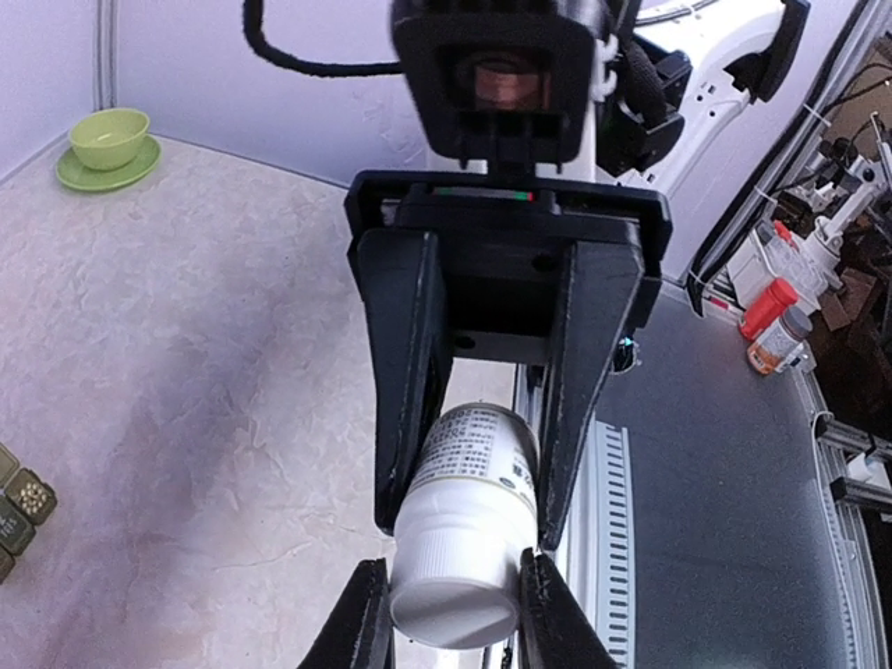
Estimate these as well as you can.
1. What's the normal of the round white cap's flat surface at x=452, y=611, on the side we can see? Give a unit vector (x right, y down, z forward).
x=-0.05, y=0.34, z=-0.94
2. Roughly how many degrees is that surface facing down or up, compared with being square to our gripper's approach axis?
6 degrees up
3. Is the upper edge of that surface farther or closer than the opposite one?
closer
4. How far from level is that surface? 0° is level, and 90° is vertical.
65 degrees
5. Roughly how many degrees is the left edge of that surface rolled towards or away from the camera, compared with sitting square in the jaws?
3 degrees away from the camera
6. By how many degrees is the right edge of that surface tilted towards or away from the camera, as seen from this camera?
4 degrees towards the camera
